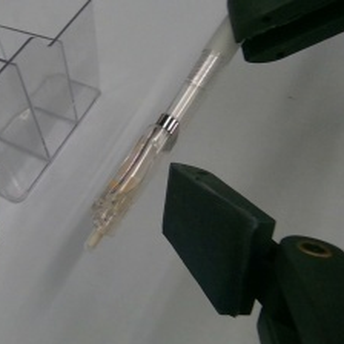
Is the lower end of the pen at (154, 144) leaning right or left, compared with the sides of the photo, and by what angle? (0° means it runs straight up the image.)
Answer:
35 deg left
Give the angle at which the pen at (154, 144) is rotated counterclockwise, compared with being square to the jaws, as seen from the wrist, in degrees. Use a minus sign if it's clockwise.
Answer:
-34
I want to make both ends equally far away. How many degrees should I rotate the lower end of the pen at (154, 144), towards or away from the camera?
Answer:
Turn it 7 deg away from the camera
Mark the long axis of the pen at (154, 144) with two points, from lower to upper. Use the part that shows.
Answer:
(84, 245) and (238, 23)
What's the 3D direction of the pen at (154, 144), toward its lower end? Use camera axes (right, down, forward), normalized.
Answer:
x=-0.56, y=0.83, z=-0.08
